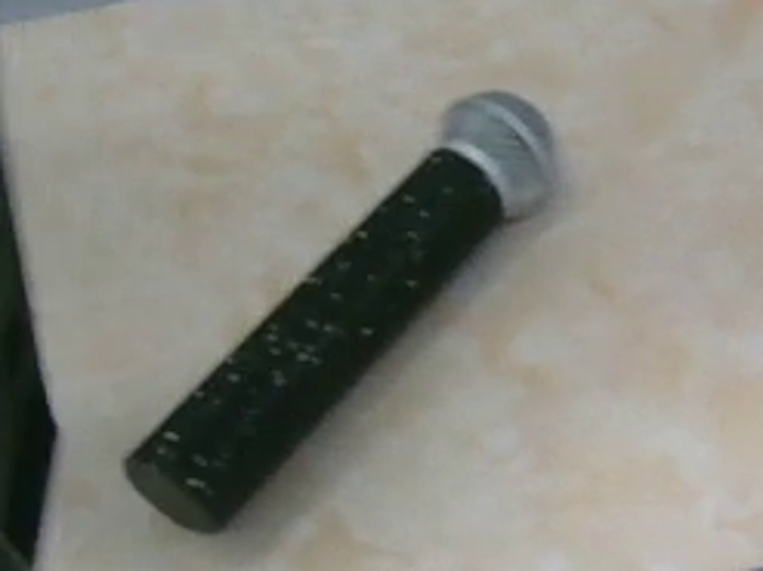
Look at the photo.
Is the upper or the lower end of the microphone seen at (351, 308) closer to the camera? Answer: Lower.
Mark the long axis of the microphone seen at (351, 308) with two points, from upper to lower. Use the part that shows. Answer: (536, 109) and (163, 514)
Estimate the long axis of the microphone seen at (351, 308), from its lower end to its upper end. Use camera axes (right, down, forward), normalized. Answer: [0.58, -0.65, 0.48]
